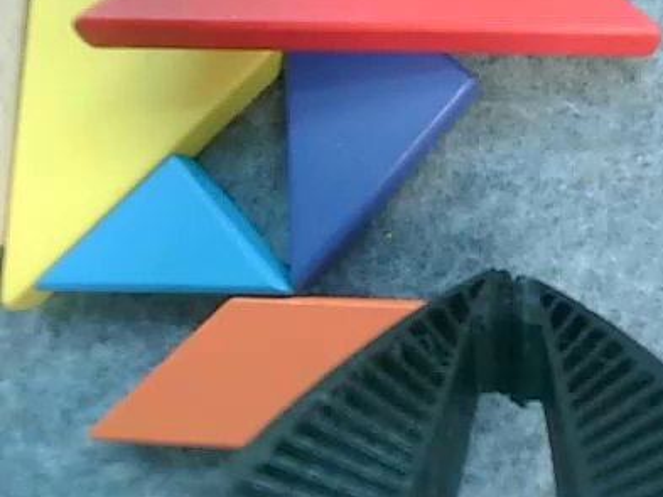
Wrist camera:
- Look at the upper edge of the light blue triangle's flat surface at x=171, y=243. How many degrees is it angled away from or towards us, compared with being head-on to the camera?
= away by 5 degrees
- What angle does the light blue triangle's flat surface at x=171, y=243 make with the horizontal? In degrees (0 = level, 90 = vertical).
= 3 degrees
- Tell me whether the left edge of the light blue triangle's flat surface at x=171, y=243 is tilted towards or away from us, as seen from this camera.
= away
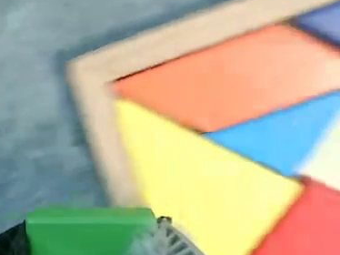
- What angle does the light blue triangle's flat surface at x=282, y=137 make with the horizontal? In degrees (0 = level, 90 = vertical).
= 0 degrees
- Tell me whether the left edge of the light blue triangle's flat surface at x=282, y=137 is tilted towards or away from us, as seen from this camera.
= towards
